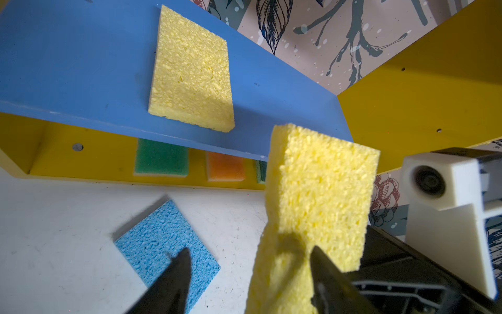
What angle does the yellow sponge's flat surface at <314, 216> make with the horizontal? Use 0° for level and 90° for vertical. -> 30 degrees.
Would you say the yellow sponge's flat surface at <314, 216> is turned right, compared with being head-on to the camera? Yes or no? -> Yes.
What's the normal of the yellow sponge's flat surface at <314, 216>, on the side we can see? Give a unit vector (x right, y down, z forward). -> (0.37, 0.05, -0.93)
